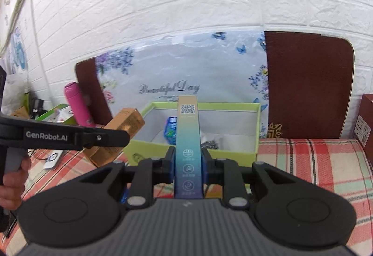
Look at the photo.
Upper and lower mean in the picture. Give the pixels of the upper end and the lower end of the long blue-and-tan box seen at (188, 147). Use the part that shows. (187, 95) and (188, 198)
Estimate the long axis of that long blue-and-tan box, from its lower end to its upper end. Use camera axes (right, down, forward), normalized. (0.00, -0.72, 0.69)
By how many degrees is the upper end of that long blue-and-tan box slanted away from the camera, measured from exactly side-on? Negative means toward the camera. 42
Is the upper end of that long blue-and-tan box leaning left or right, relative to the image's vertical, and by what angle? 0 deg
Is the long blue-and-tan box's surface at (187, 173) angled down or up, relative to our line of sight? Up
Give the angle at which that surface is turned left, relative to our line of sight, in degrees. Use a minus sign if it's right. 3
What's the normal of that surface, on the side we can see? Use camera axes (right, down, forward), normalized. (-0.06, -0.66, -0.75)
